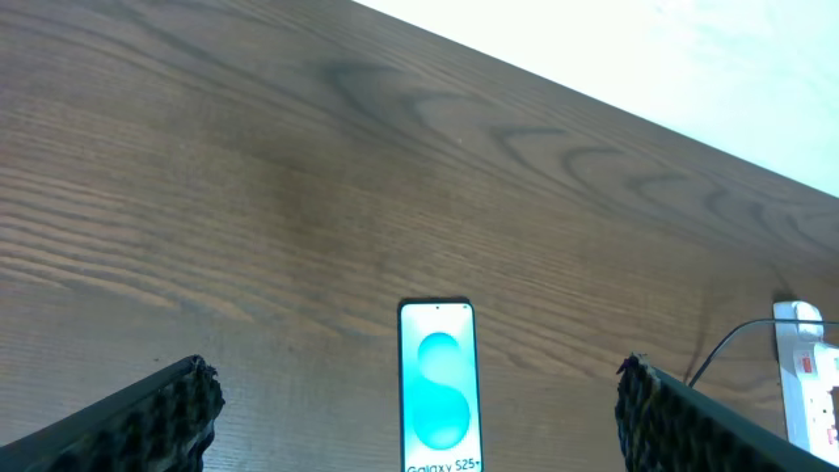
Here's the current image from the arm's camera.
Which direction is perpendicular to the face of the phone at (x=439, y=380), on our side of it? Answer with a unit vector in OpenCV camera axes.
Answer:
x=0.29, y=-0.23, z=-0.93
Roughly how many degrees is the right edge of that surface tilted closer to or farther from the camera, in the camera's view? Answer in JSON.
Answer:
{"direction": "farther", "degrees": 19}
